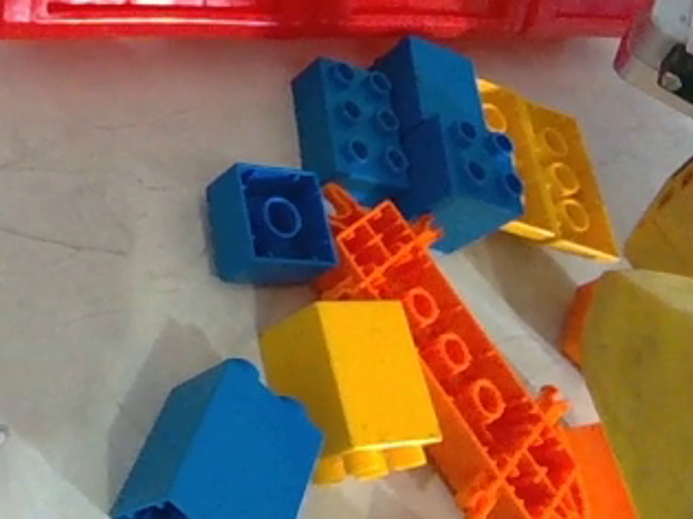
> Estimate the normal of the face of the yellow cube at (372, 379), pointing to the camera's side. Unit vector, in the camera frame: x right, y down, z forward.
[0.58, -0.36, -0.73]
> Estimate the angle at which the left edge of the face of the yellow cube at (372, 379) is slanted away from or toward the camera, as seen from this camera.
toward by 39 degrees
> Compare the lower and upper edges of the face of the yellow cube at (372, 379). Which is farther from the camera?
upper
